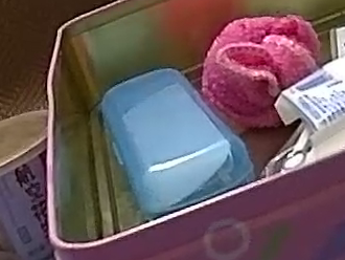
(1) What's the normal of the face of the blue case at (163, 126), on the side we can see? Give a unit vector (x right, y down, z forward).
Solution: x=-0.33, y=-0.87, z=-0.36
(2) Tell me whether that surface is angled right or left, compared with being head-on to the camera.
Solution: Left.
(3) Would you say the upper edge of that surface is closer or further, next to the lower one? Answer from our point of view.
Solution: Further.
